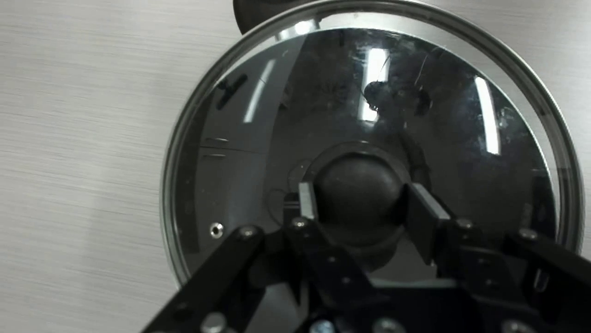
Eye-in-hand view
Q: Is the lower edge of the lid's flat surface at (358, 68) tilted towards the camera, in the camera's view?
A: yes
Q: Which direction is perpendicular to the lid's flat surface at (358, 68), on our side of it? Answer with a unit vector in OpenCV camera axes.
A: x=-0.09, y=-0.09, z=-0.99
